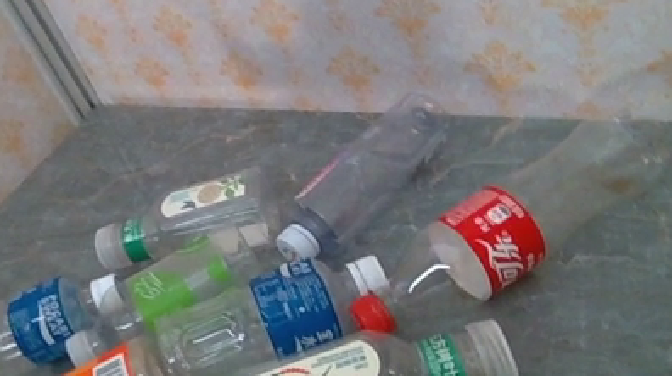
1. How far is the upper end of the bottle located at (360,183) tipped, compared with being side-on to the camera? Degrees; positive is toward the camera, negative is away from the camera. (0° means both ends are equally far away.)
-34
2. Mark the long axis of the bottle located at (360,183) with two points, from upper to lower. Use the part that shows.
(436,104) and (287,259)
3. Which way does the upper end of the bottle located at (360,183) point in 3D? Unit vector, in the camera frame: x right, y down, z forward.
[0.60, -0.61, 0.51]
